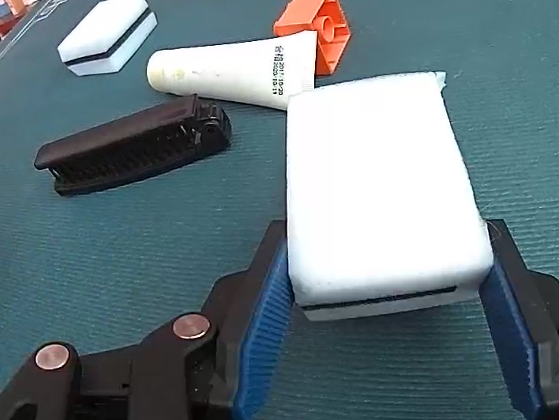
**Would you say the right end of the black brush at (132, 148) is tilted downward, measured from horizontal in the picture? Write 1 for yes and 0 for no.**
0

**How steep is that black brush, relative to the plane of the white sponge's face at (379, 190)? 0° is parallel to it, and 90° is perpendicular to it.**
5°.

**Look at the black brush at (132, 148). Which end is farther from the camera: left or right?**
The left end.

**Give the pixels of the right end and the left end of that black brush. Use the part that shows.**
(228, 117) and (38, 180)

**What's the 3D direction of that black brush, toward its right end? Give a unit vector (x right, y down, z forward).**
x=0.94, y=-0.27, z=-0.21

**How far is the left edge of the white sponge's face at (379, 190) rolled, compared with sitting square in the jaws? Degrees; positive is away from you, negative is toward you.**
4

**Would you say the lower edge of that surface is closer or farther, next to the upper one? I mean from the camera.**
Closer.

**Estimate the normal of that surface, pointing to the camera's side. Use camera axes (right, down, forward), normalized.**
x=-0.24, y=-0.50, z=-0.83

